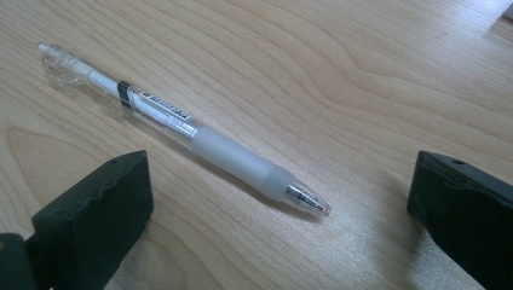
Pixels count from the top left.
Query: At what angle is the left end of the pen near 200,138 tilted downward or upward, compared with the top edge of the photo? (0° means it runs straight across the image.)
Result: 30 deg up
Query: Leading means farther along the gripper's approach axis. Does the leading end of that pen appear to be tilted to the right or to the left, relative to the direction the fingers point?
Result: left
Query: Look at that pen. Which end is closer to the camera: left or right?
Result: right
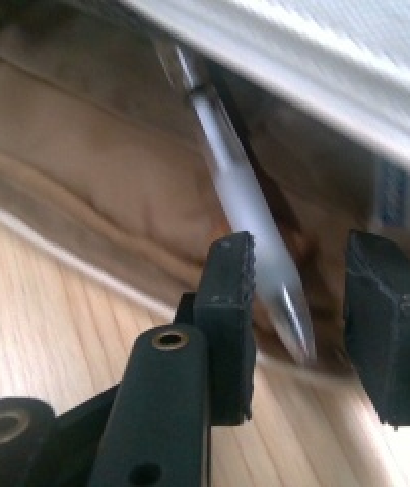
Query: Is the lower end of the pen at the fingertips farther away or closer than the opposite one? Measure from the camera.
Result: closer
